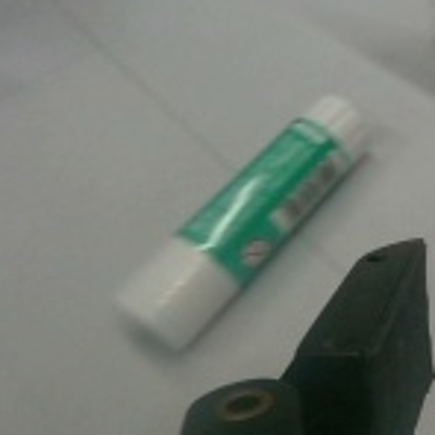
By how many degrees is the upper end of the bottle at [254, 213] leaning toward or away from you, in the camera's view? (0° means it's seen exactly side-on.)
15° away from me
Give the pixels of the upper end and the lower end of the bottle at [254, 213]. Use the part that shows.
[356, 109] and [142, 326]
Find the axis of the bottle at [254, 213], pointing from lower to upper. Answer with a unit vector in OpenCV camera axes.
[0.66, -0.72, 0.21]
